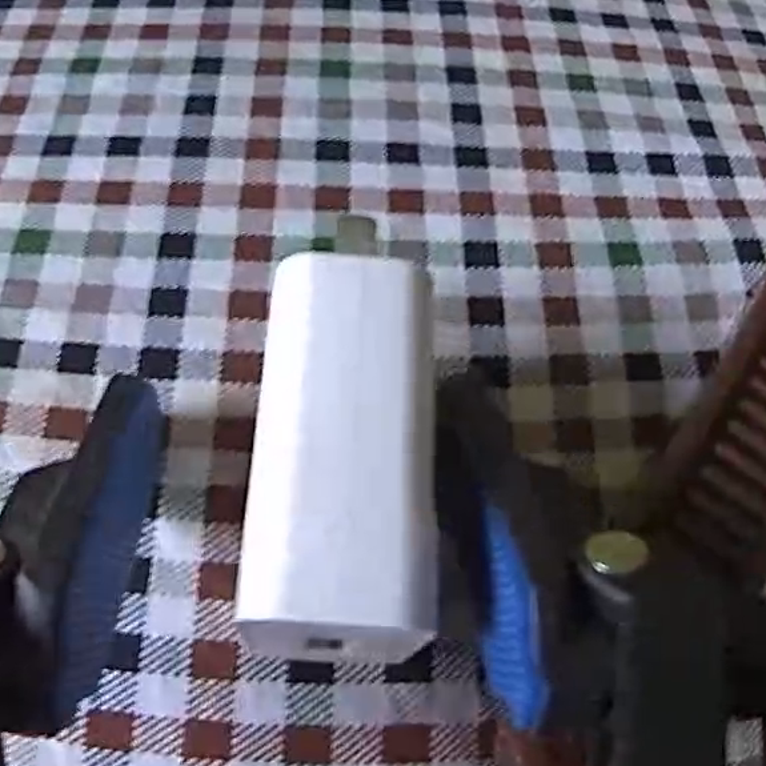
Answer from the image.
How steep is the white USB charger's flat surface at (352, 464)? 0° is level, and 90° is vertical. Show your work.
Normal (right, down, forward): x=0.06, y=-0.39, z=-0.92
Up: x=0.10, y=-0.42, z=-0.90
Result: 3 degrees

